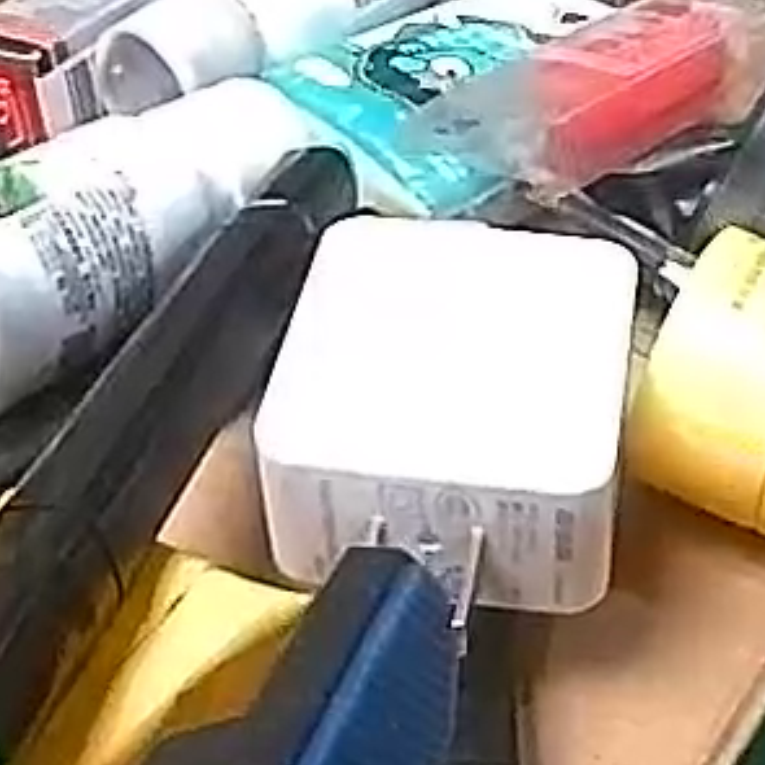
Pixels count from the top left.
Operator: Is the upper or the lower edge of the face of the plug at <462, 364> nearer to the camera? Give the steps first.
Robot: Normal (right, down, forward): (-0.04, -0.73, -0.68)
Result: Lower
